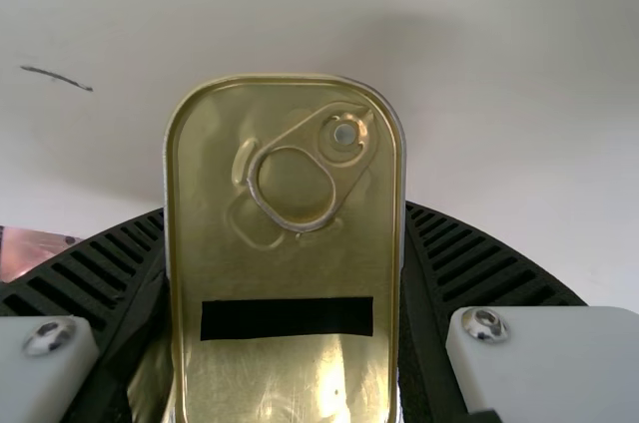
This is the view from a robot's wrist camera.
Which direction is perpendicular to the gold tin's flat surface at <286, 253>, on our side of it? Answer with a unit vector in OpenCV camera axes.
(0.06, 0.14, -0.99)
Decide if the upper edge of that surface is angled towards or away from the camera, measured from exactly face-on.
towards the camera
